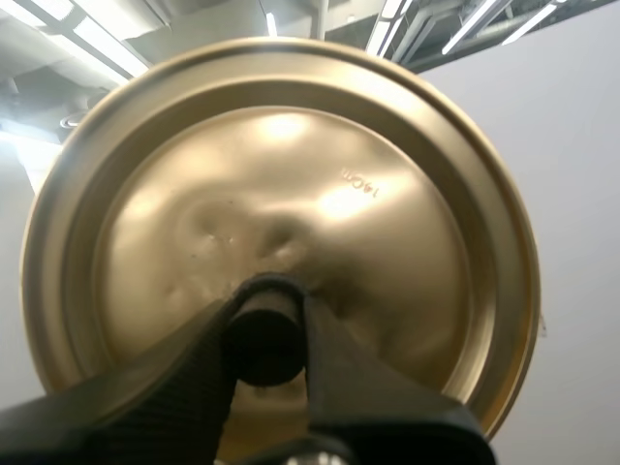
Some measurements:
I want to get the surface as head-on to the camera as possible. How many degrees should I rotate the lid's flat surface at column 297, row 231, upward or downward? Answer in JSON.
{"turn": "up", "degrees": 5}
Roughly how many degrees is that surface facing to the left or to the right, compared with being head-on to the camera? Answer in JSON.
{"direction": "left", "degrees": 5}
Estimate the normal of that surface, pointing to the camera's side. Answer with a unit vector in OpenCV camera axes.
x=-0.05, y=0.09, z=-0.99
